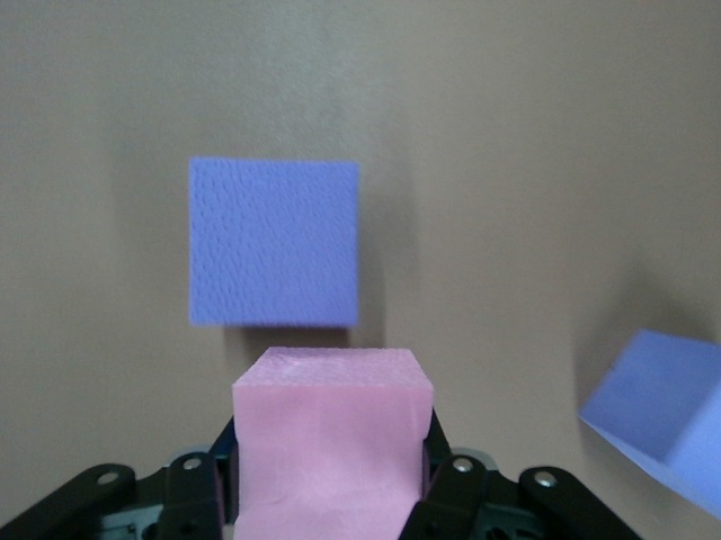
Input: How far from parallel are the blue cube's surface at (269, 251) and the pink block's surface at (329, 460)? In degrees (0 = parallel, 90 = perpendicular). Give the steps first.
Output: Normal (right, down, forward): x=0.10, y=0.02, z=-0.99
Other normal: x=0.05, y=0.06, z=-1.00
Result: 4°
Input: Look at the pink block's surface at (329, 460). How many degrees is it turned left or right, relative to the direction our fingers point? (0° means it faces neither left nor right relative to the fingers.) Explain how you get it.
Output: Normal (right, down, forward): x=0.05, y=0.06, z=-1.00
Fingers: x=0.01, y=-0.08, z=1.00
Result: 3° right
